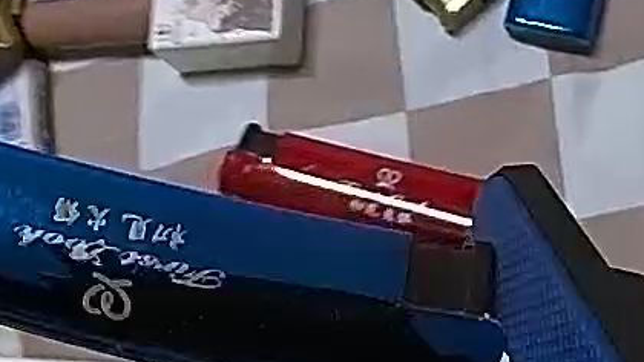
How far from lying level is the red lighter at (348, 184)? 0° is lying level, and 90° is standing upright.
2 deg
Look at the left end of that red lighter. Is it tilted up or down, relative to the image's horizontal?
up
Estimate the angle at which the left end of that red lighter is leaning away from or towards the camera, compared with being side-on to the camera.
18 deg away from the camera
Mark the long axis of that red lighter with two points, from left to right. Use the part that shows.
(220, 157) and (476, 208)
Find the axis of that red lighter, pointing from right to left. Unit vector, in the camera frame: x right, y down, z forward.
[-0.92, -0.20, 0.34]
